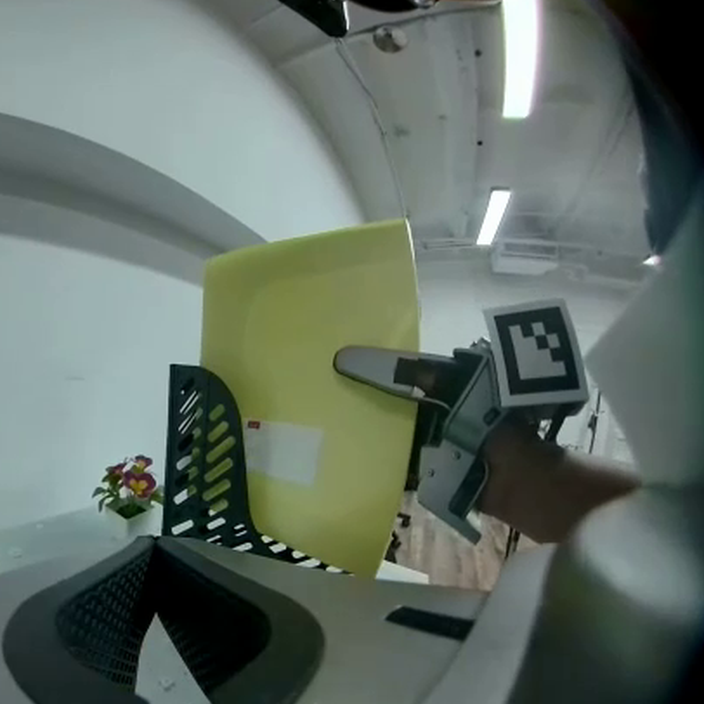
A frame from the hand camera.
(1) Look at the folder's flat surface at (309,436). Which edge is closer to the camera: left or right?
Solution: right
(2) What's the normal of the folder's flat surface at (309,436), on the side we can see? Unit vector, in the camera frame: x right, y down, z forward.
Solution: [-0.08, -0.19, -0.98]
